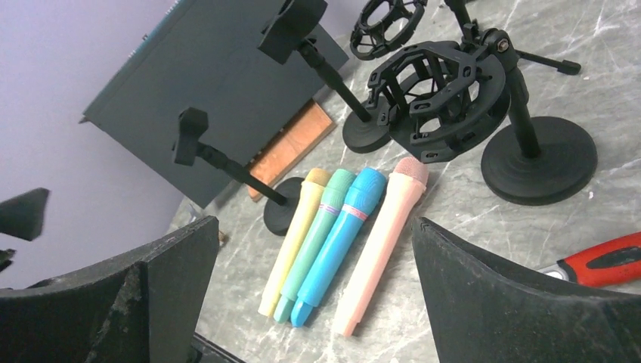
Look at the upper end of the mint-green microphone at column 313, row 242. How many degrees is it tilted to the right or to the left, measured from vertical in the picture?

right by 25 degrees

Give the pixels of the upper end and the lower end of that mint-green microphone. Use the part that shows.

column 347, row 170 and column 276, row 321

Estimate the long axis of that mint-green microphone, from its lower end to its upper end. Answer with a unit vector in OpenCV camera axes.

(0.43, -0.89, 0.16)

